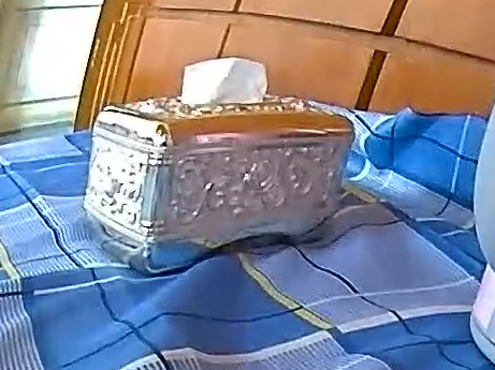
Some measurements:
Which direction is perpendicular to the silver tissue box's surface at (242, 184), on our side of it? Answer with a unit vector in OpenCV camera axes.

x=0.55, y=0.26, z=-0.80

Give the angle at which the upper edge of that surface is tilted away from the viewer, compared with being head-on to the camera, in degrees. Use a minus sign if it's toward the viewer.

-18

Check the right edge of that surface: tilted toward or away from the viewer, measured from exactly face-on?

Away

